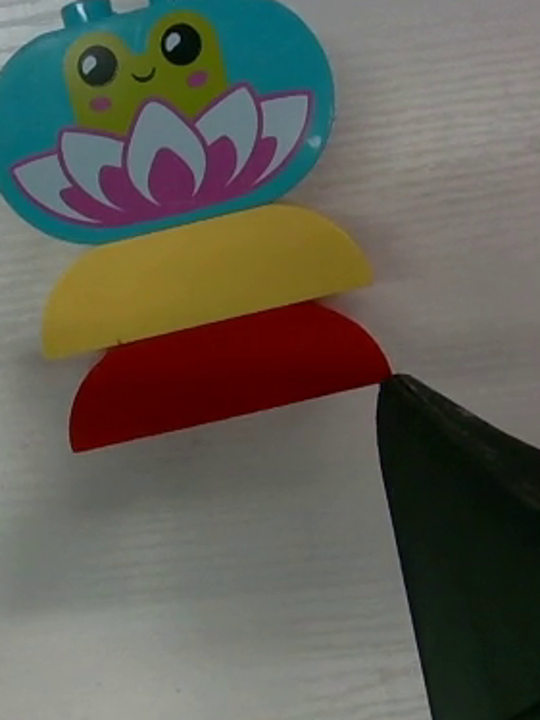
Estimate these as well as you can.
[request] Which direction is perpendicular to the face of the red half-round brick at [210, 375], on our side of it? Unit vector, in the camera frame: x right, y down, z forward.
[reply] [0.12, 0.25, -0.96]
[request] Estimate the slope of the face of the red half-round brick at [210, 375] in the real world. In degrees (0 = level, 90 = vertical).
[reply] 2°
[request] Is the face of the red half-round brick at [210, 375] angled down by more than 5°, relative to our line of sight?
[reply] yep
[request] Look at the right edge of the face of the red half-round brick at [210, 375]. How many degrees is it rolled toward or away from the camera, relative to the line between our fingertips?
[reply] away by 1°
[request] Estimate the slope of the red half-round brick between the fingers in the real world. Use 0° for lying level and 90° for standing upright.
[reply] 2°
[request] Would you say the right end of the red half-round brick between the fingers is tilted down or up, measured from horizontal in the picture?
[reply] up
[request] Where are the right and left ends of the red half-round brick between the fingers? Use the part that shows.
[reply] [379, 331] and [64, 417]
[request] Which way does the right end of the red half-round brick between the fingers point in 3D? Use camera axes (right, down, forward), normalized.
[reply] [0.96, -0.27, 0.05]
